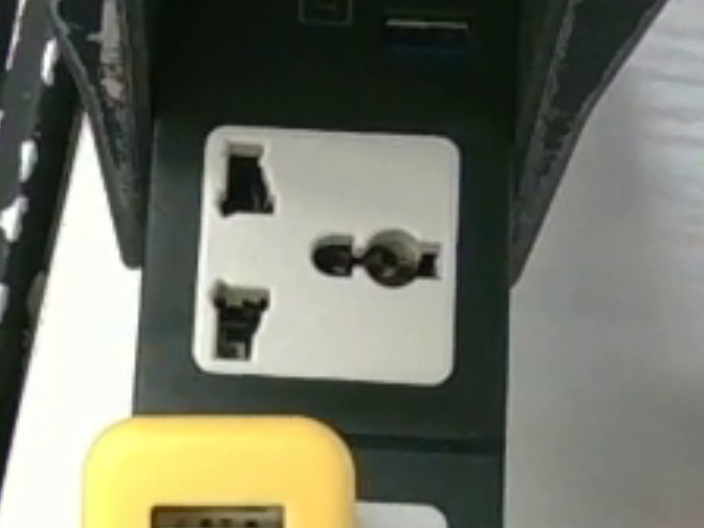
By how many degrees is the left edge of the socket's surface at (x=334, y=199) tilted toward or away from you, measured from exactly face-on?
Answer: Toward me by 3°
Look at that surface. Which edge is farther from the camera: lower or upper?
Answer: The upper edge
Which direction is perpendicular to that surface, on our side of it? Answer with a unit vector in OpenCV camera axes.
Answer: [0.07, -0.28, -0.96]
